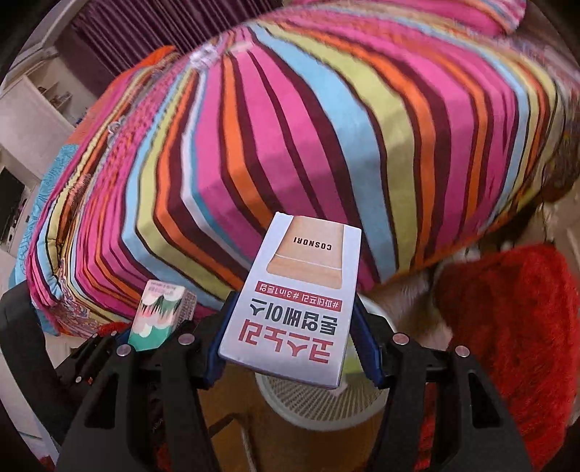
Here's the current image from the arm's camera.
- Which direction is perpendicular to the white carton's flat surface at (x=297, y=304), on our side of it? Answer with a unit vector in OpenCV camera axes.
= (-0.04, -0.64, -0.77)
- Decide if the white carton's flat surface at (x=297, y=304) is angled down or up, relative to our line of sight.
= Up
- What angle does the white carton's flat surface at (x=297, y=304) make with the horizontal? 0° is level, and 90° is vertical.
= 23 degrees
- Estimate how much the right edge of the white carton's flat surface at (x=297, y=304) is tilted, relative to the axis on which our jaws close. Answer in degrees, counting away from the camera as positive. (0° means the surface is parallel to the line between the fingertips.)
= -2
